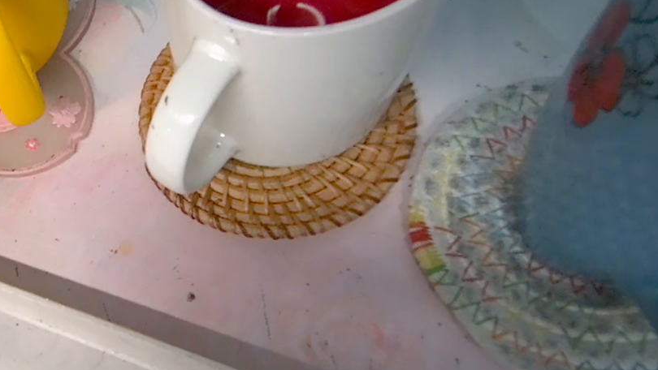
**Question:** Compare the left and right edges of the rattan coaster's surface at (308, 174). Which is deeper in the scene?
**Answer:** right

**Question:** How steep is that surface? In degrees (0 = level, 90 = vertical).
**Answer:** 1 degree

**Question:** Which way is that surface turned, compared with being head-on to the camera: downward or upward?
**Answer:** up

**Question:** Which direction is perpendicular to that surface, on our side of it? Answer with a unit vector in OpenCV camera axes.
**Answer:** (0.19, -0.41, -0.89)

